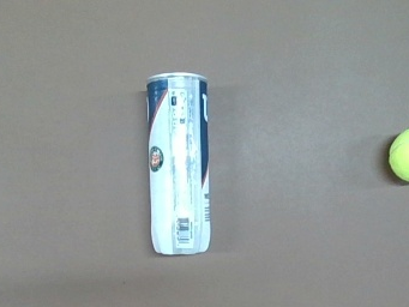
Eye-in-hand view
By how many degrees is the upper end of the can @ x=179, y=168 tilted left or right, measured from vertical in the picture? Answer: 0 degrees
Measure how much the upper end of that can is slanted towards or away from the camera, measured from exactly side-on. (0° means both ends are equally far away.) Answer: away by 3 degrees
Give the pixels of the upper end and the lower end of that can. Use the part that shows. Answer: x=179, y=73 and x=178, y=254
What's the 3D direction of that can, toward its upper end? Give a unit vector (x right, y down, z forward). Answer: x=0.02, y=-1.00, z=0.08
